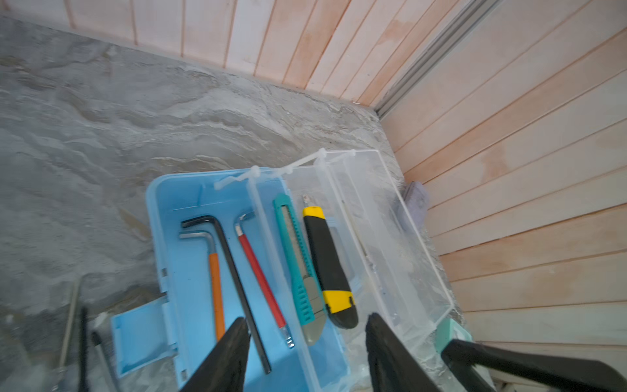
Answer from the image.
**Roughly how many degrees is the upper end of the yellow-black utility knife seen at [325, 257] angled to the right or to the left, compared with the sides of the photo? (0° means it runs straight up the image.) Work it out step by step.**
Ends: upper [306, 194]; lower [348, 329]
Result: Left by 17°

